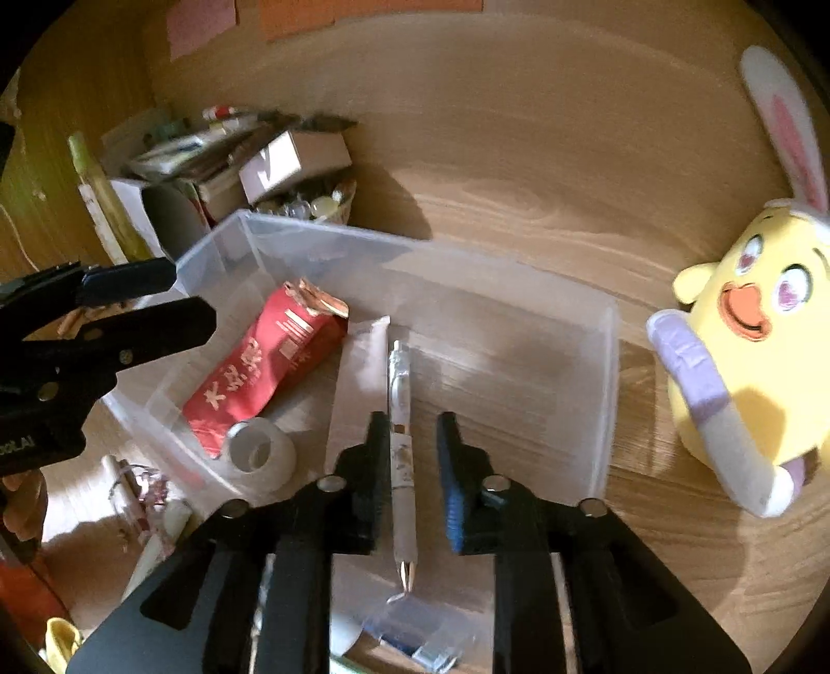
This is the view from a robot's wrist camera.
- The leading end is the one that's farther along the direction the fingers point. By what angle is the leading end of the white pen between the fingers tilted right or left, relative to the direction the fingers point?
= Left by 4°.
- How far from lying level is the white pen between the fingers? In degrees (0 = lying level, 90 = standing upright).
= 3°.
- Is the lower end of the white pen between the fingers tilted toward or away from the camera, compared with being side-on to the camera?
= Toward.
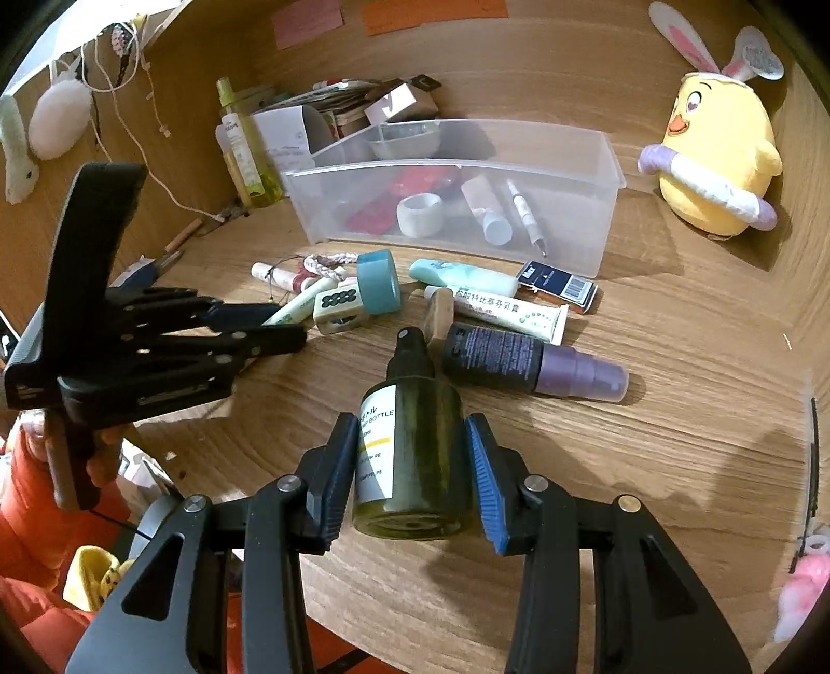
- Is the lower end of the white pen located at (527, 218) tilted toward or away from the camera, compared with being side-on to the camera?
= Away.
